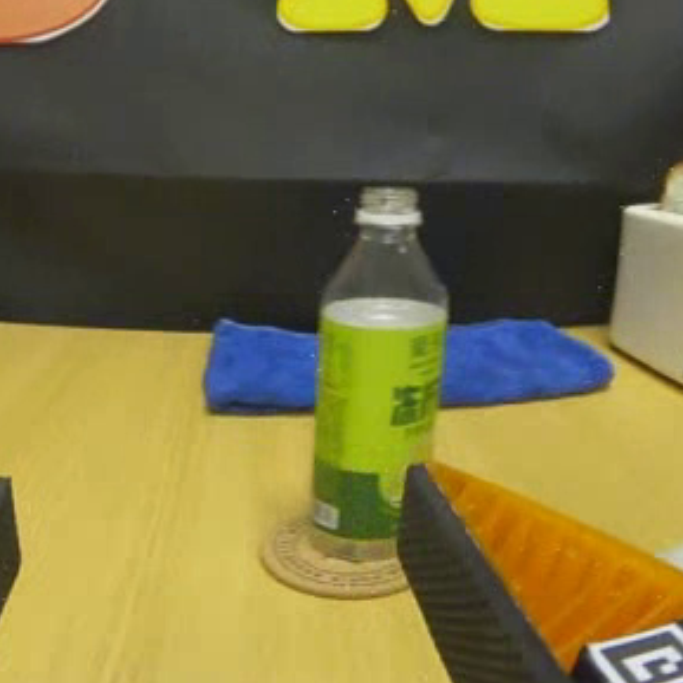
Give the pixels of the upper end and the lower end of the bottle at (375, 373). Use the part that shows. (394, 187) and (345, 559)
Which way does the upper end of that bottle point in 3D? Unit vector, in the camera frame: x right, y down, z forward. x=0.09, y=-0.98, z=-0.16
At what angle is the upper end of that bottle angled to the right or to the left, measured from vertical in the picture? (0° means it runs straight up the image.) 7° right
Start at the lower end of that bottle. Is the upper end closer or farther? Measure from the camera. closer
